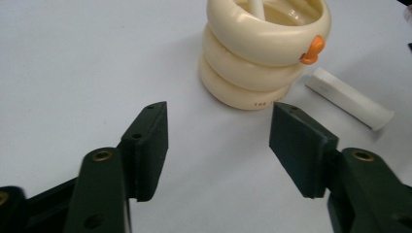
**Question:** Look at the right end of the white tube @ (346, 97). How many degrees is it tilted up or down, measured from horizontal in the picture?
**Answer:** 33 degrees down

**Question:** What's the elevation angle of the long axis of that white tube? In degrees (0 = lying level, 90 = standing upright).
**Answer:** 2 degrees

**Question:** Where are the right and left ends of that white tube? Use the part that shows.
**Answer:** (386, 123) and (312, 75)

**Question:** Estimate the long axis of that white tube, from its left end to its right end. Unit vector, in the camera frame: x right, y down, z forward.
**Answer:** [0.71, 0.63, -0.32]

